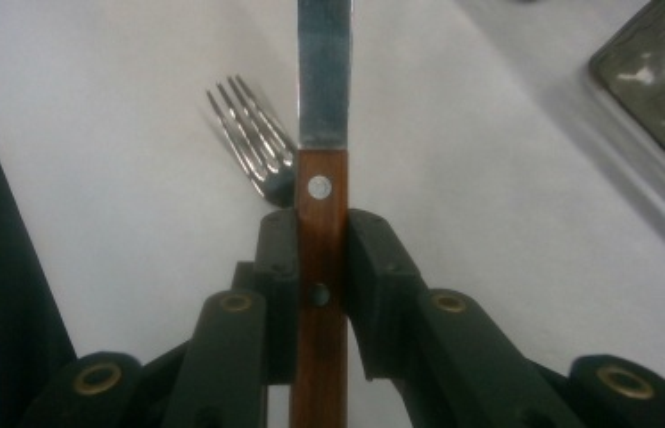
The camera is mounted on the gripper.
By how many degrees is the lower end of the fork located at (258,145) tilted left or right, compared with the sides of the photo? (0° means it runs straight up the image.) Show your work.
Ends: lower (287,207); upper (228,78)
Result: 24° right
